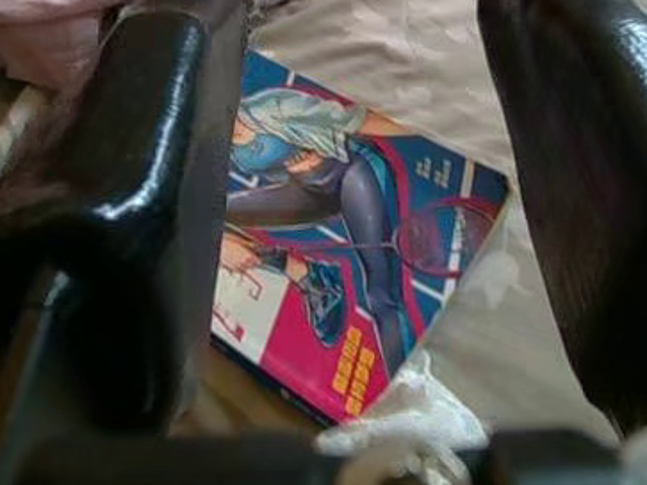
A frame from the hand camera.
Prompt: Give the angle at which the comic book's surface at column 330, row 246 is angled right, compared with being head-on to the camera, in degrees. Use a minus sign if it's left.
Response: -1

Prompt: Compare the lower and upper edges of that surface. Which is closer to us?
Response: the lower edge

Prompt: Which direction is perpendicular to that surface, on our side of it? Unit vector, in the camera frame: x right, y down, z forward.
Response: (-0.02, -0.51, -0.86)

